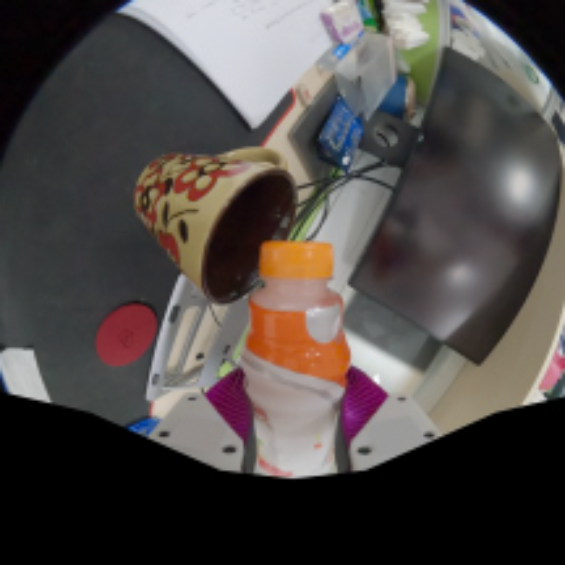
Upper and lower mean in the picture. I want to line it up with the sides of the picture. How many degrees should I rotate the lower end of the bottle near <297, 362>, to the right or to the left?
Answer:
Turn it 1° left.
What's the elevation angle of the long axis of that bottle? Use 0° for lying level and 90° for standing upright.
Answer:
28°.
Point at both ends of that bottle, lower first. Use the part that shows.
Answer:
<298, 477> and <295, 241>
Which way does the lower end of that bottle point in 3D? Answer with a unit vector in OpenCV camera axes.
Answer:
[0.01, 1.00, 0.06]
